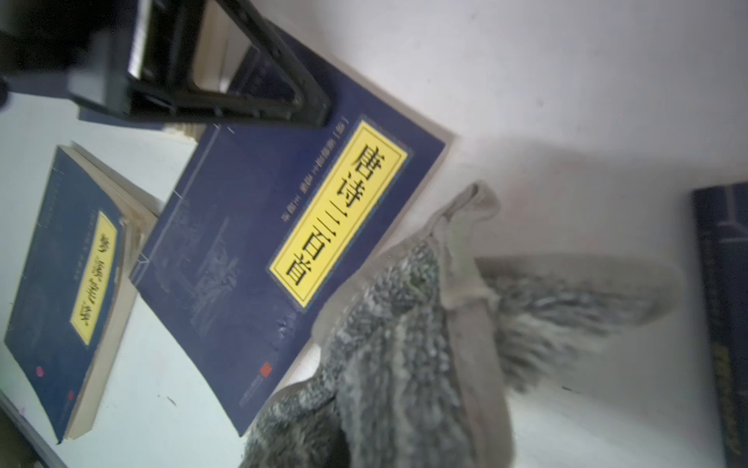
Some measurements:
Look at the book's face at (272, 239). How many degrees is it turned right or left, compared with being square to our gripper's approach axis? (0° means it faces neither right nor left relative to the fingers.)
20° left

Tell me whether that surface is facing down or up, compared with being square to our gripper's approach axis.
Up

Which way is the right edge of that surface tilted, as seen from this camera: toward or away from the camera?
Toward the camera

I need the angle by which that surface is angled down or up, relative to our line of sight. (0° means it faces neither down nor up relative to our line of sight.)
2° down

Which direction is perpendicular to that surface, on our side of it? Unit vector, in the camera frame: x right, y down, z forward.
(-0.30, 0.01, -0.95)

